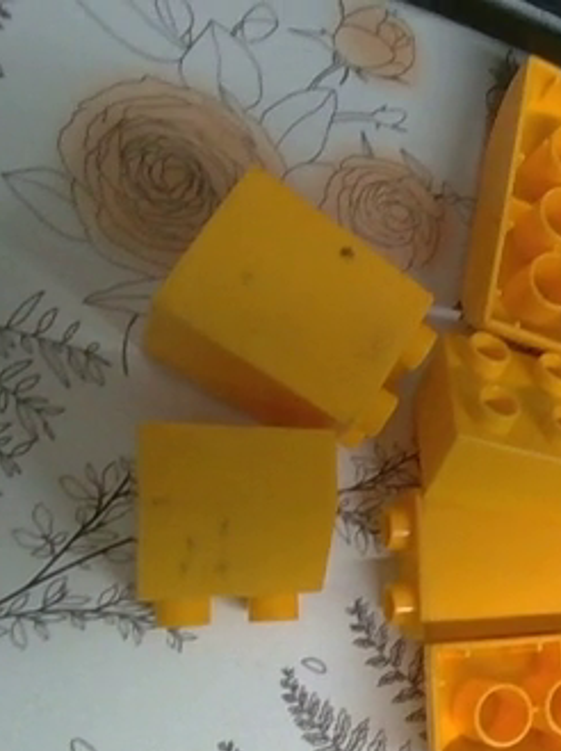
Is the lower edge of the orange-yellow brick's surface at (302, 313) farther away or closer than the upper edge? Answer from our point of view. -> Closer.
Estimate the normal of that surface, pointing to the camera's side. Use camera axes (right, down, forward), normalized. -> (0.18, -0.22, -0.96)
